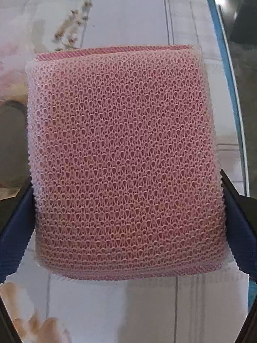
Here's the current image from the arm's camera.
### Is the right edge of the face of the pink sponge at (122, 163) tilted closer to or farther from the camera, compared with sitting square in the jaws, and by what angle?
farther by 1°

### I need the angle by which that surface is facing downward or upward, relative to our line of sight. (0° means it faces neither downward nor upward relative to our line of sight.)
0°

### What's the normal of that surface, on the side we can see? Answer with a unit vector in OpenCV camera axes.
(0.01, 0.04, -1.00)

